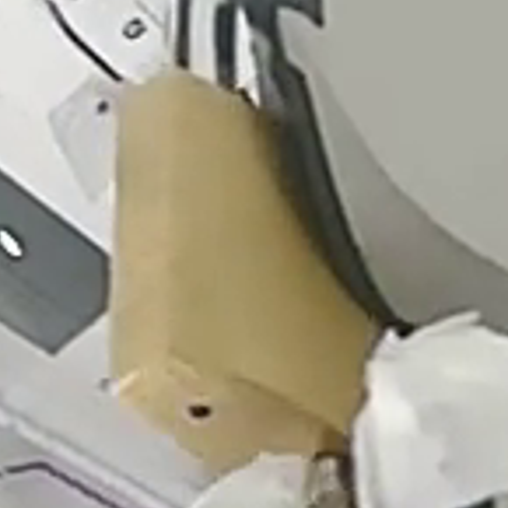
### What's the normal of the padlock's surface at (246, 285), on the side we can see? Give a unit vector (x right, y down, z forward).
(0.59, -0.46, -0.67)

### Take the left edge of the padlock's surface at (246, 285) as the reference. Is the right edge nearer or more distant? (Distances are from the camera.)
More distant

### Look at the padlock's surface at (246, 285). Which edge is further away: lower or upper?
Upper

